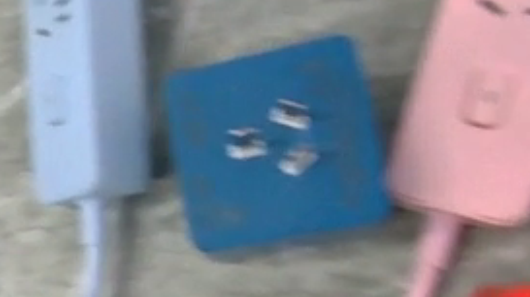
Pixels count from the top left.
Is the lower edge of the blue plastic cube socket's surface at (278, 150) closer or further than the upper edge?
closer
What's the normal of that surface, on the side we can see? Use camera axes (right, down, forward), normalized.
[-0.02, -0.18, -0.98]
